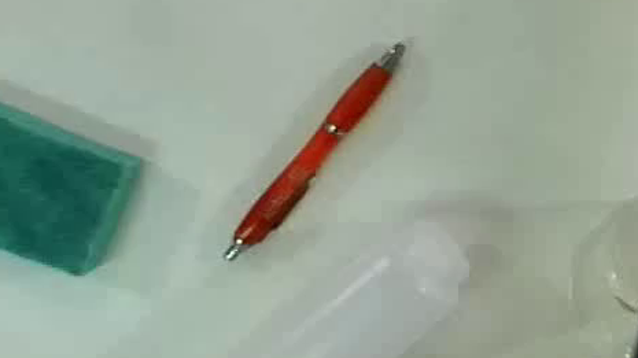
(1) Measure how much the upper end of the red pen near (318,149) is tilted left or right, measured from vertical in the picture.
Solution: 38° right
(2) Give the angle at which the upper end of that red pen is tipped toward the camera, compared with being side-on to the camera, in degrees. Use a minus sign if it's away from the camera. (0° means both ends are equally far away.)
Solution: 14
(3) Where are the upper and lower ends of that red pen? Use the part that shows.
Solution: (402,42) and (229,262)
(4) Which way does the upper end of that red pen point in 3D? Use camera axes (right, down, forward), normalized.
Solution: [0.56, -0.79, -0.26]
